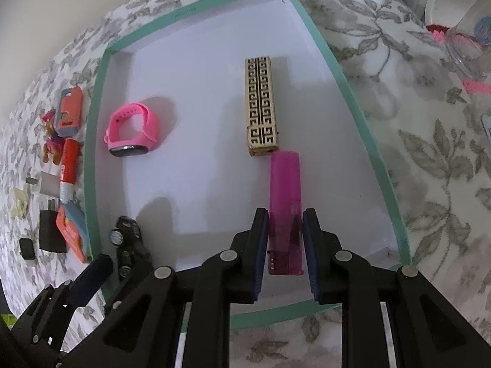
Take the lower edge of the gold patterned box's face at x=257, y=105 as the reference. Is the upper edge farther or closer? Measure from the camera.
Farther

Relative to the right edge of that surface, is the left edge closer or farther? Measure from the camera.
Farther

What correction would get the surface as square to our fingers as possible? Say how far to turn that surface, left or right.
Turn it right by 5 deg

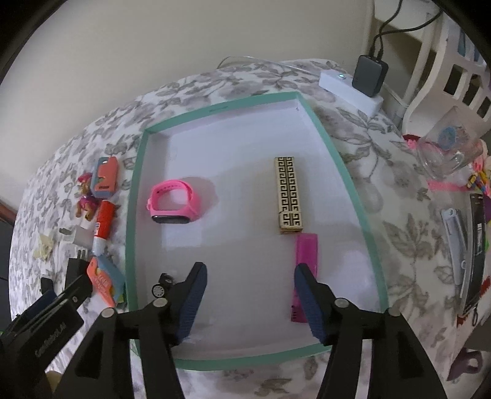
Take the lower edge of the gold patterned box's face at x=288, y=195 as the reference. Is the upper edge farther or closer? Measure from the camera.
Farther

